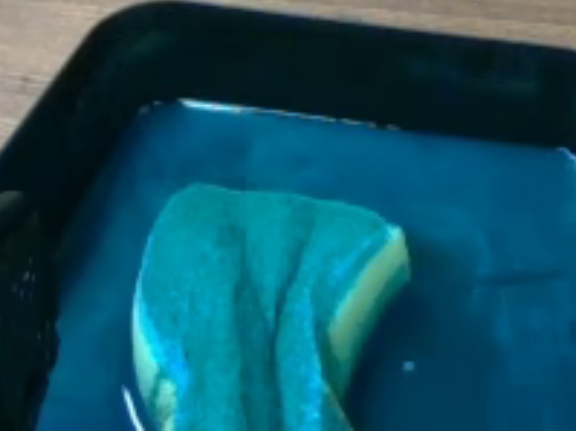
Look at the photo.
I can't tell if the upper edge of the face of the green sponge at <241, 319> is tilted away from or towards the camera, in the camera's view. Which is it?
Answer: away
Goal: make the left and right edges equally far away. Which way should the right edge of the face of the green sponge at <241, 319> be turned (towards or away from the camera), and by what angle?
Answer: turn it away from the camera by 6 degrees
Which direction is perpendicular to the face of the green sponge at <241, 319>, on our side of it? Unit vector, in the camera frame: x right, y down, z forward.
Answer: [-0.05, -0.62, -0.78]
